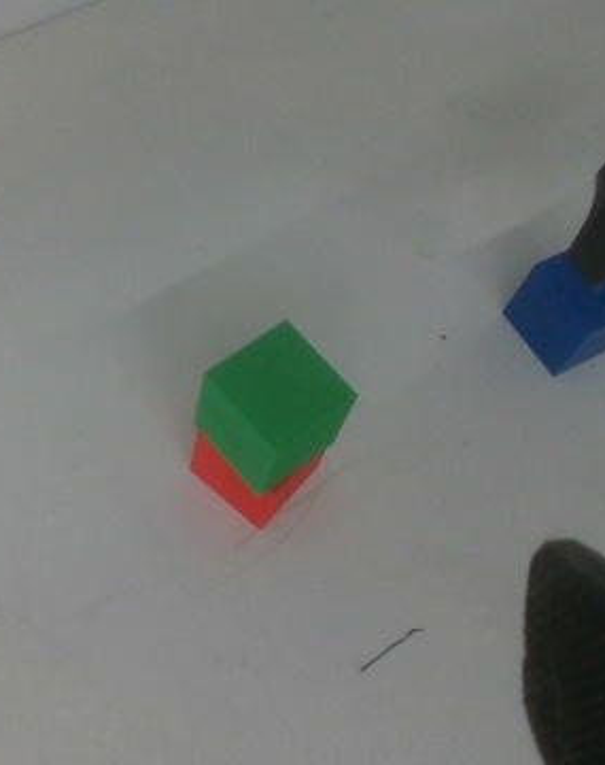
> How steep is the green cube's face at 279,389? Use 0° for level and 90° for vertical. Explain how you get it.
Normal (right, down, forward): [0.18, -0.42, -0.89]
Up: [0.17, -0.53, -0.83]
Result: 7 deg
